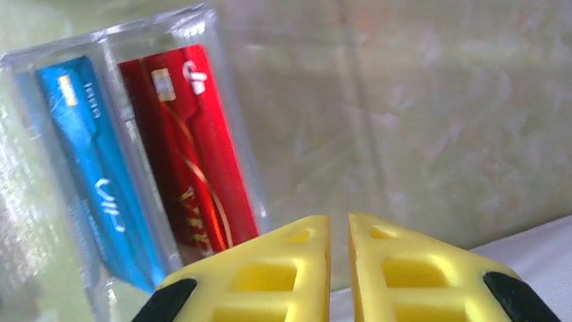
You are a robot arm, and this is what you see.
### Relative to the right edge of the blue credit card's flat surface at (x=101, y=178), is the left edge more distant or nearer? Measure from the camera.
more distant

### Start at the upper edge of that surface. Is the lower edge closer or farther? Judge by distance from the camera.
farther

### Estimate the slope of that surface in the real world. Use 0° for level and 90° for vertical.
47 degrees

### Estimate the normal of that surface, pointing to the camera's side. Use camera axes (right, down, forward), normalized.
[-0.64, 0.41, -0.65]

